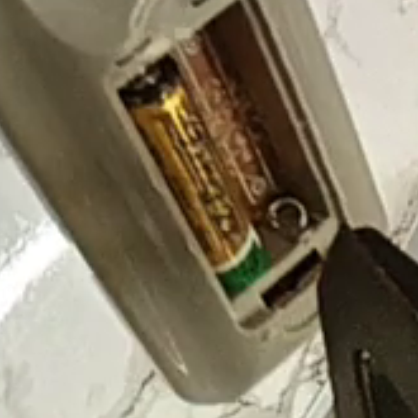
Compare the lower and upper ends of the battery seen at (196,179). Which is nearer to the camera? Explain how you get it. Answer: Ends: lower (251,288); upper (141,70)
Axis, upper to lower (right, down, forward): (0.34, 0.67, 0.66)
Result: Upper.
